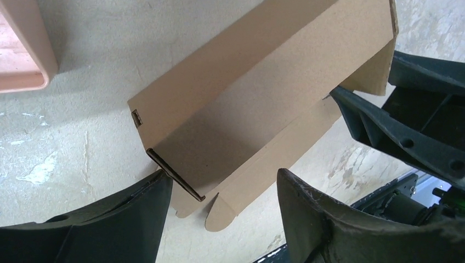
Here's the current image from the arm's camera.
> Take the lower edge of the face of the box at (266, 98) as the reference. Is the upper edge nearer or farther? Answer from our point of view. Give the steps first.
Normal (right, down, forward): [0.43, 0.34, -0.84]
Result: nearer
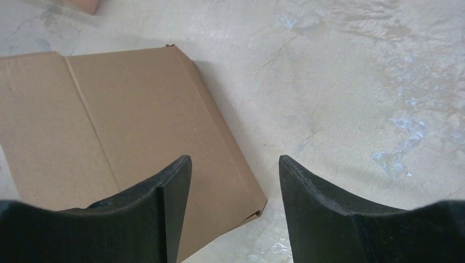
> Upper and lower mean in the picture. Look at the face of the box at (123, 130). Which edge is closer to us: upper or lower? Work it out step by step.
Normal (right, down, forward): [0.44, -0.35, -0.82]
Result: the lower edge
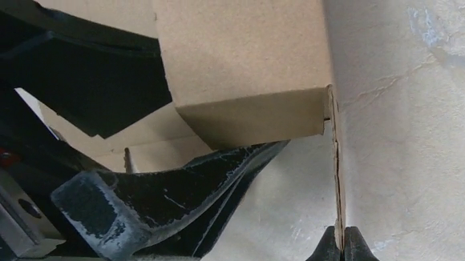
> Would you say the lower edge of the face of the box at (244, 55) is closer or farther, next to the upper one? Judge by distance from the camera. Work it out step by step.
Normal (right, down, forward): [-0.26, -0.13, -0.96]
Result: closer
